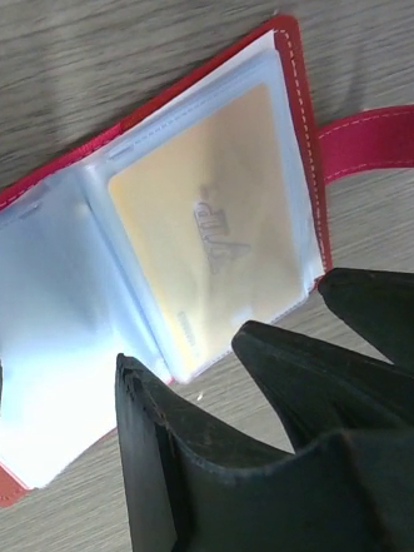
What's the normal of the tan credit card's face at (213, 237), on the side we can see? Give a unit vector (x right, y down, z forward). x=0.57, y=0.41, z=-0.71
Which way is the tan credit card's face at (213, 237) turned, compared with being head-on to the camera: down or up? down
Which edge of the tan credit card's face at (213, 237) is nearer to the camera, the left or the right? the left edge
